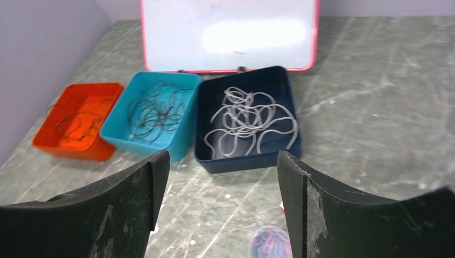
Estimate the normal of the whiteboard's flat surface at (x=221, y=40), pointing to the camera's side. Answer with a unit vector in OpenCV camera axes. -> x=-0.39, y=0.21, z=-0.90
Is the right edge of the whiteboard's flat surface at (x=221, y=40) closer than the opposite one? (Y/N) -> Y
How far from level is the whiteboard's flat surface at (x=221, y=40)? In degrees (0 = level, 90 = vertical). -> 42 degrees
